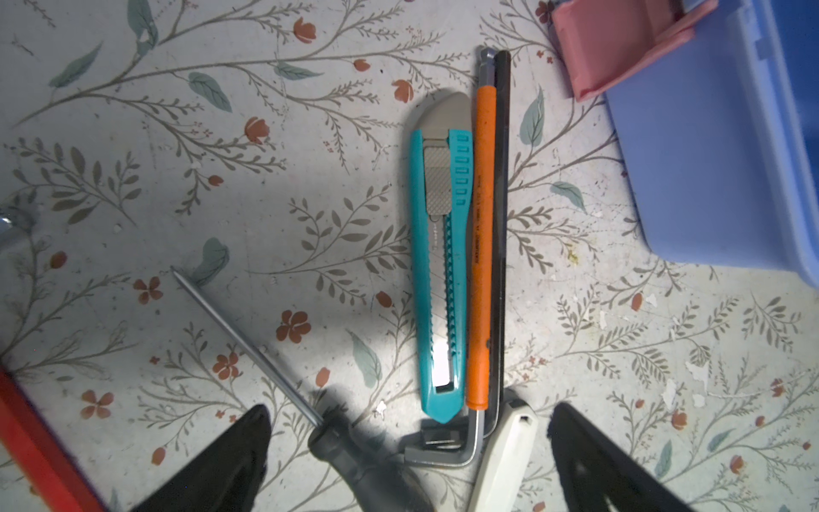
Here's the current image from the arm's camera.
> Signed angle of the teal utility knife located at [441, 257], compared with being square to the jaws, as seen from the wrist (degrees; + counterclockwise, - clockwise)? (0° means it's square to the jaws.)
0
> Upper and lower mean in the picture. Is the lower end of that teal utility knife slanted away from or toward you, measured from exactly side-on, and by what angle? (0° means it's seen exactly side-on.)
6° away from me
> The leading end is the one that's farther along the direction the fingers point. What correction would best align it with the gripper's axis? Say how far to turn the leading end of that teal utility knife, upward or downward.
turn it 68° downward
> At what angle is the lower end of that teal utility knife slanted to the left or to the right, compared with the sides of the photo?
1° to the left
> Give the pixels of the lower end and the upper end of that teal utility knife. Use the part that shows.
[439, 422] and [443, 93]
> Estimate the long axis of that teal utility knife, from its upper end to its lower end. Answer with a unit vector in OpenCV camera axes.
[0.00, 1.00, 0.08]
